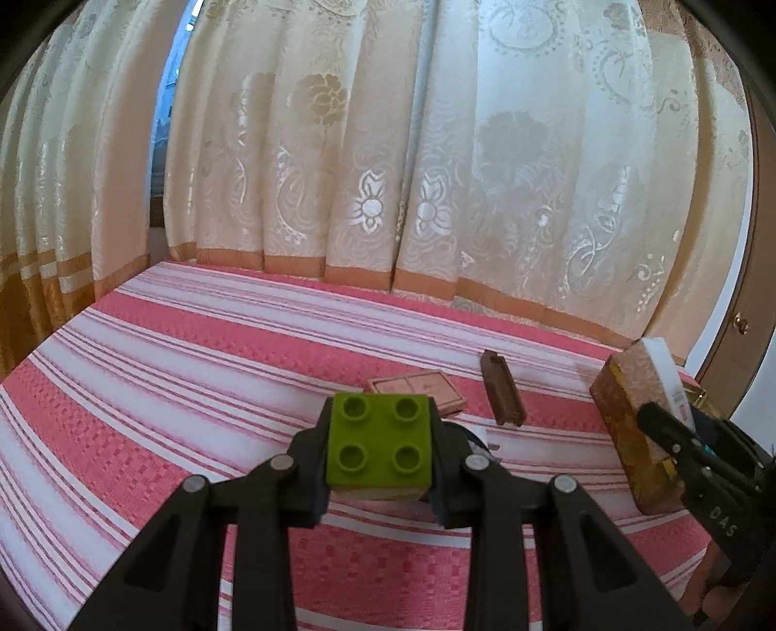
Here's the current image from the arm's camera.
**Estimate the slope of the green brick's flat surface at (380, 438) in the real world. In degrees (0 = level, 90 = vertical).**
24°

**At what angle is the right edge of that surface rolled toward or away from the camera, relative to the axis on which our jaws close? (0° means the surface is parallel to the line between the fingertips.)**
Toward by 1°

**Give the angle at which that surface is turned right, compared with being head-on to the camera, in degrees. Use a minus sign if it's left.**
0

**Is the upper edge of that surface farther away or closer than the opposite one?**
Farther away

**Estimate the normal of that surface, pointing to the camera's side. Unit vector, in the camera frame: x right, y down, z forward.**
(0.02, -0.65, -0.76)

